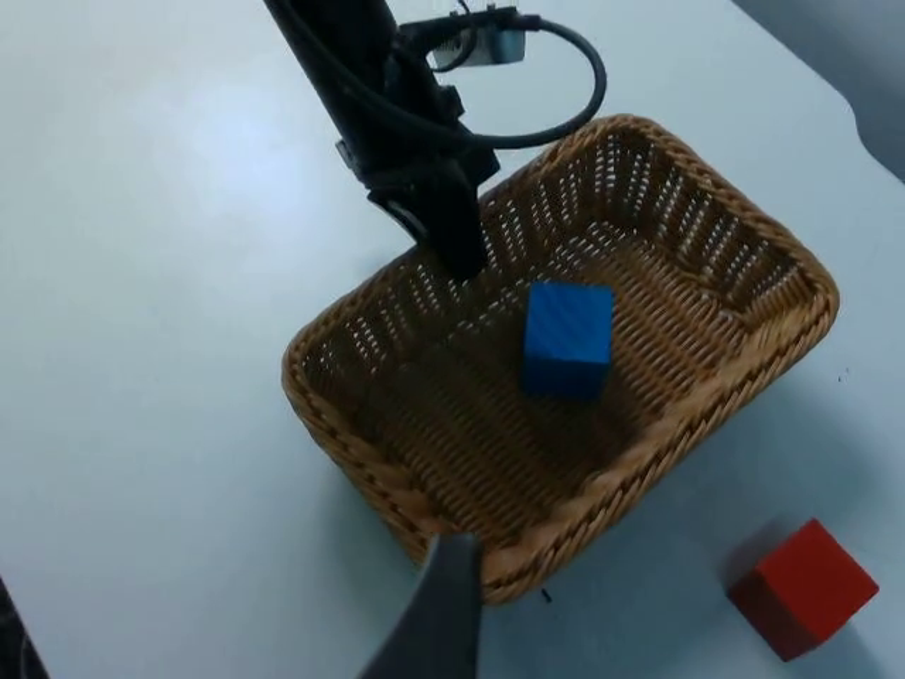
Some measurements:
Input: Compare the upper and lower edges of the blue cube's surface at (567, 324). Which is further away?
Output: the upper edge
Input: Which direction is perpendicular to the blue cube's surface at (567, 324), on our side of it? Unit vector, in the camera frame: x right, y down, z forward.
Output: [0.05, -0.48, -0.88]
